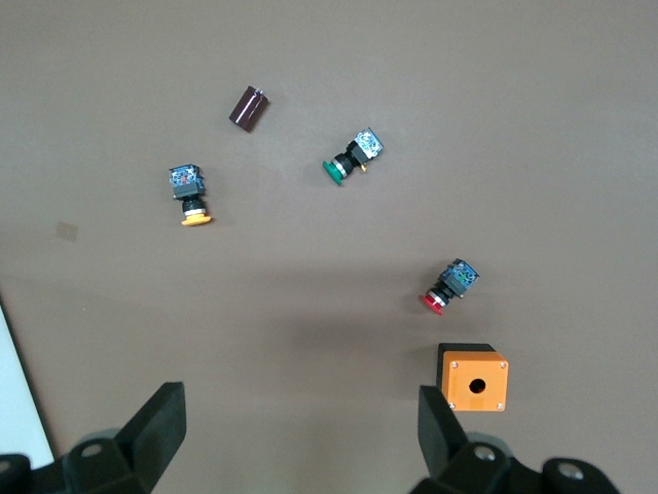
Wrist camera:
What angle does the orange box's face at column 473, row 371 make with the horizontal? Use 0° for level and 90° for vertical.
1°
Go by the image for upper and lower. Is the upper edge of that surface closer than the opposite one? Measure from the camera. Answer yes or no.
yes
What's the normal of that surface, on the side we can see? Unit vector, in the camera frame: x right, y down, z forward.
x=-0.04, y=0.13, z=-0.99
